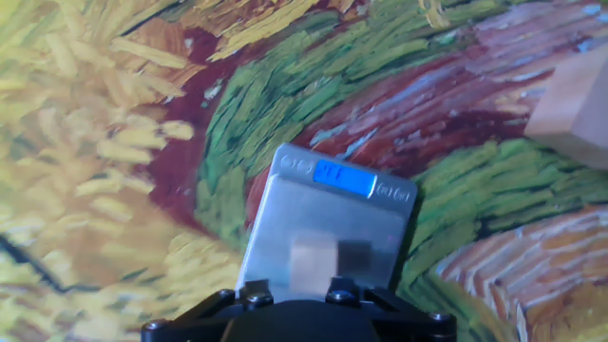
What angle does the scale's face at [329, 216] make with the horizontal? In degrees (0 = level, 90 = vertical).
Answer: 3°
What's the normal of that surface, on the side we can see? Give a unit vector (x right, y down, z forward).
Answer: (-0.04, 0.01, -1.00)
